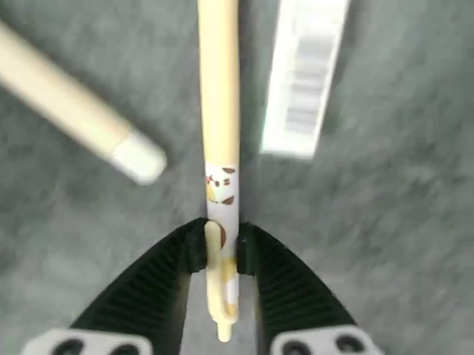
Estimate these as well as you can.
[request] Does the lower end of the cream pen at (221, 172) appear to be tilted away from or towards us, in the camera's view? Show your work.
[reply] Ends: lower (225, 342); upper (216, 0)
Axis, upper to lower (right, down, forward): [0.00, 0.91, 0.41]
Result: Away.
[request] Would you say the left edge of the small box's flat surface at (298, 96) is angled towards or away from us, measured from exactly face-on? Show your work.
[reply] Normal (right, down, forward): [0.10, 0.38, -0.92]
Result: Towards.
